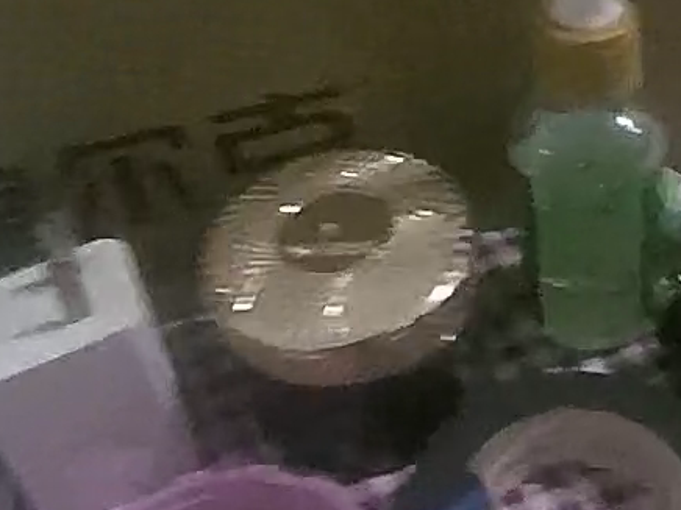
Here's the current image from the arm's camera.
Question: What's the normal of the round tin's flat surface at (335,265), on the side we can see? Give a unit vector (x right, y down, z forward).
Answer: [-0.19, -0.57, -0.80]

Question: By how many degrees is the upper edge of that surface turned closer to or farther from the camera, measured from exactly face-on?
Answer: 35 degrees farther

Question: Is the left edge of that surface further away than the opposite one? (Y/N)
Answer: Y

